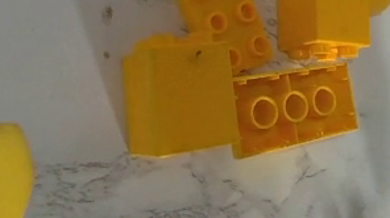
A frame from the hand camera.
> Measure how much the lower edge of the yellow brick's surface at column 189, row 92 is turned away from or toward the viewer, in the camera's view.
0°.
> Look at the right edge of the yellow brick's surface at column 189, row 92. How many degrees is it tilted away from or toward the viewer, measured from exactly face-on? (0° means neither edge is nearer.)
22° away.
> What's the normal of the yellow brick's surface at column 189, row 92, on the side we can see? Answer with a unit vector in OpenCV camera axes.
x=0.39, y=0.03, z=-0.92
